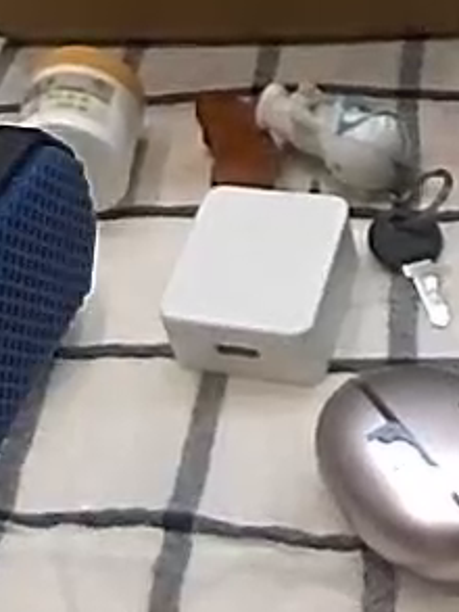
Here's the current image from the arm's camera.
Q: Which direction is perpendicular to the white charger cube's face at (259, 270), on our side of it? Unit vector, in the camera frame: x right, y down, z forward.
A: x=-0.20, y=-0.65, z=-0.74
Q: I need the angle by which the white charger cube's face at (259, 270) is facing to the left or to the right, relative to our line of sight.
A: to the left by 14 deg
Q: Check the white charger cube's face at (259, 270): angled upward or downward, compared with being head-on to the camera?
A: upward
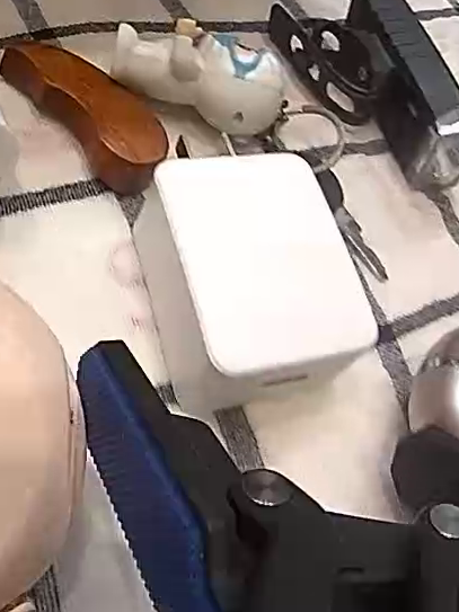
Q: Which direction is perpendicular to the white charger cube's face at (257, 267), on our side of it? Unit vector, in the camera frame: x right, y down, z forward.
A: x=0.36, y=-0.46, z=-0.81
